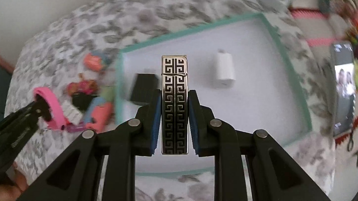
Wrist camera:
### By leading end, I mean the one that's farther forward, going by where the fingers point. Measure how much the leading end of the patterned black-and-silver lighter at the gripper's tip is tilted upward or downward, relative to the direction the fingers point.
58° upward.

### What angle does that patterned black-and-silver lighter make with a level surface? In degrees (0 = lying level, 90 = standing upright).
13°.

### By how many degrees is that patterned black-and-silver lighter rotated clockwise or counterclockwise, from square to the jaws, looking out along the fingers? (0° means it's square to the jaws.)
0°.

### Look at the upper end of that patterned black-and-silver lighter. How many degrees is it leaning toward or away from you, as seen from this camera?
2° toward me.

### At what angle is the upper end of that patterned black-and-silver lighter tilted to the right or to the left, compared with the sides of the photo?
0°.

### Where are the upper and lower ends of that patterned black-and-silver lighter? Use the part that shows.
175,55 and 175,155

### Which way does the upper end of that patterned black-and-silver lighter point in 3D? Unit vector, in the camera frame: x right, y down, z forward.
[0.00, -1.00, -0.01]

